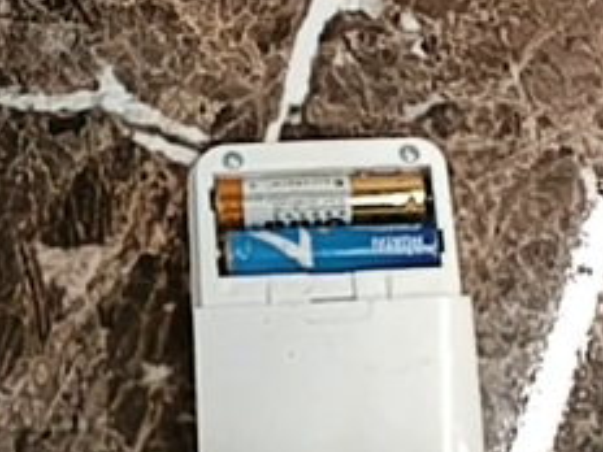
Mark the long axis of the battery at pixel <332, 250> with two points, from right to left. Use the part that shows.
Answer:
<441, 246> and <224, 254>
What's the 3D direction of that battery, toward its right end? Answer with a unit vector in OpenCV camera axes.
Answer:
(1.00, -0.04, 0.07)
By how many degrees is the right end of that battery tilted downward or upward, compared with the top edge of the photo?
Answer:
Upward by 2°
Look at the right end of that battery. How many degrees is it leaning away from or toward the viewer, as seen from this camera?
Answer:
Away from the viewer by 6°
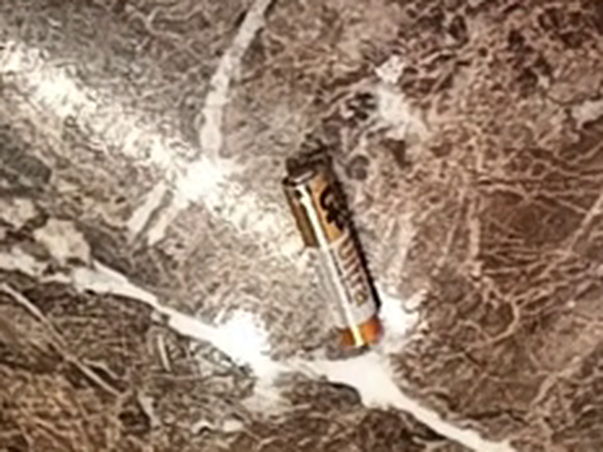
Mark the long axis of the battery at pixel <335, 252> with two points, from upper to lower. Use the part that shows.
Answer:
<300, 157> and <368, 348>
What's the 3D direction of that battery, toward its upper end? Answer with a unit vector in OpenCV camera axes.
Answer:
(-0.35, -0.86, -0.38)
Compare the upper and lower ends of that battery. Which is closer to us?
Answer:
The upper end
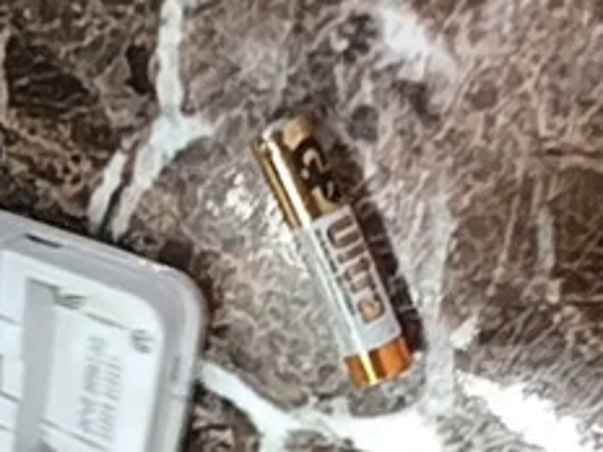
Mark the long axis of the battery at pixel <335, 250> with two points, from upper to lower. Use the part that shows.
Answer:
<276, 123> and <388, 380>
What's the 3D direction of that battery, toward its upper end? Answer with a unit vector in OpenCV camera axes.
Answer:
(-0.41, -0.91, -0.10)
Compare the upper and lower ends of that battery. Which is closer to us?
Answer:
The upper end
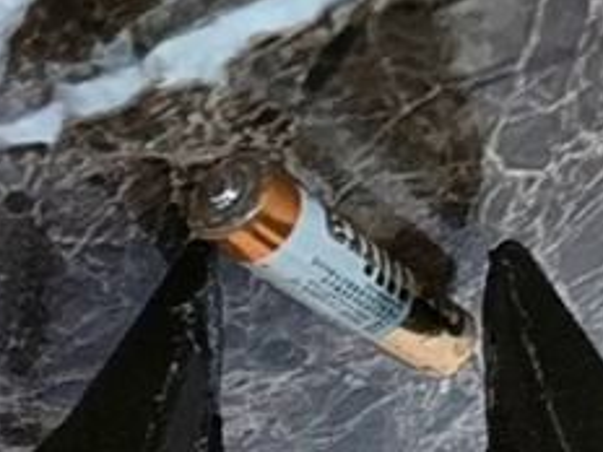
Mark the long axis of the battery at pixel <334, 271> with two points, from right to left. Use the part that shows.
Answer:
<468, 360> and <204, 175>
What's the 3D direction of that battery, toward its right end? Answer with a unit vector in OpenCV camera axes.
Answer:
(0.60, 0.47, 0.65)
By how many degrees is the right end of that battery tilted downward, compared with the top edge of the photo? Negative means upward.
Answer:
35
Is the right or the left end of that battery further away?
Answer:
The right end
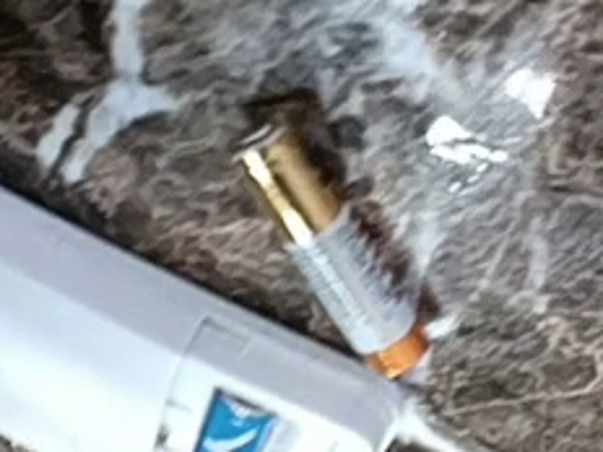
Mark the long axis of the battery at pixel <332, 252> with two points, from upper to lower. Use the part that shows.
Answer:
<252, 134> and <413, 368>
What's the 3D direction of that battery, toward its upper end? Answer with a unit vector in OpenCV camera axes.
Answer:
(-0.52, -0.76, -0.39)
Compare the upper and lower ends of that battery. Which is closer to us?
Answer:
The upper end
